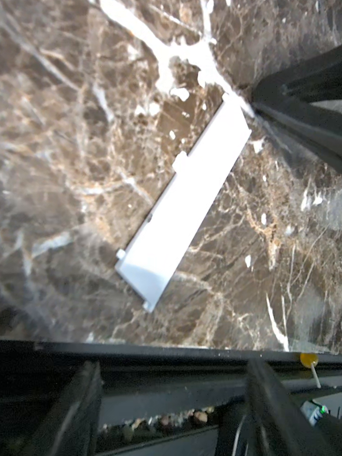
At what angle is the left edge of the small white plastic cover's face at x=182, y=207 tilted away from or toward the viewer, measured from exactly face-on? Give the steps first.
Normal (right, down, forward): x=0.72, y=0.09, z=-0.69
Result: Toward the viewer by 48 degrees.

